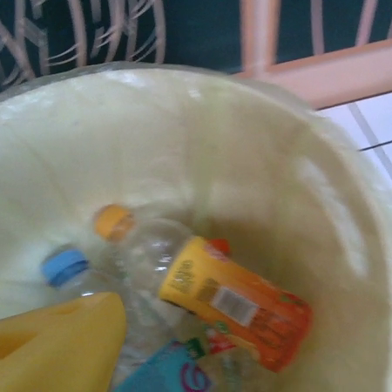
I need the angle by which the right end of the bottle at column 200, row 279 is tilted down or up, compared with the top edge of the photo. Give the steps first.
Ends: right column 301, row 345; left column 98, row 212
Result: down by 33 degrees

